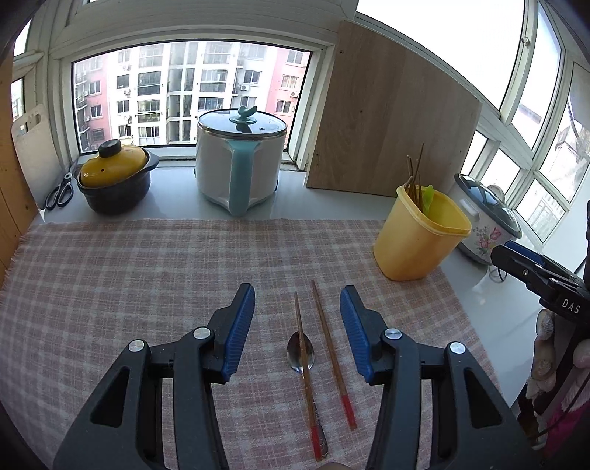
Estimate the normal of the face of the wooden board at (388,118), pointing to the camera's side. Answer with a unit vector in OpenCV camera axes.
[0.23, 0.59, -0.77]

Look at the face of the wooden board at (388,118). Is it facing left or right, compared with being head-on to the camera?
right

